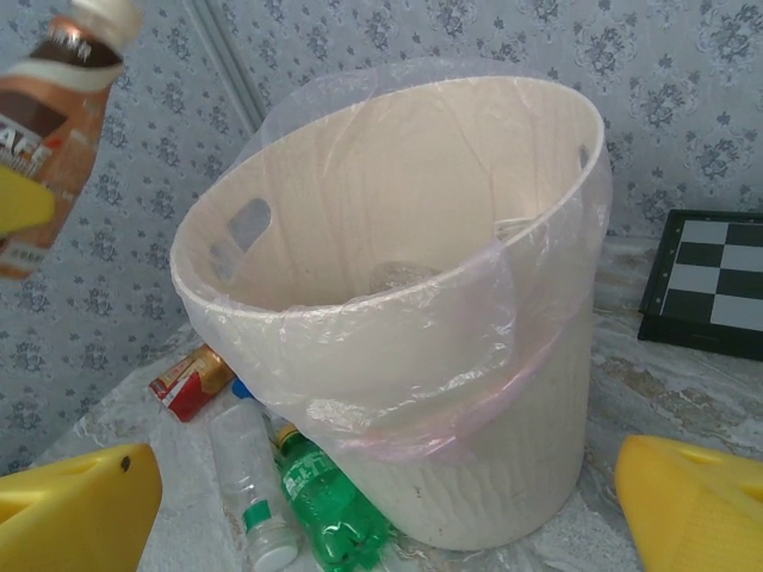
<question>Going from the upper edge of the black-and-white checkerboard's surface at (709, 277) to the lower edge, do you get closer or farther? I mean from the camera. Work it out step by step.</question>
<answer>Normal (right, down, forward): [-0.31, -0.74, -0.60]
Result: closer</answer>
